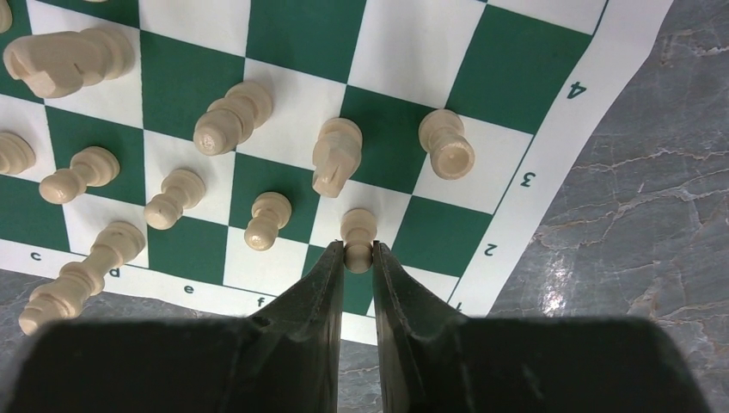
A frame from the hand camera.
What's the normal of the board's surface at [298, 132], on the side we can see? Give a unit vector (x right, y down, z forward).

(-0.03, 0.51, -0.86)

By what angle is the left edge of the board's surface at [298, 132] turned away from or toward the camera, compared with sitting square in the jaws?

2° away

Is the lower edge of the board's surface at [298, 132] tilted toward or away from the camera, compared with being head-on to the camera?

Away

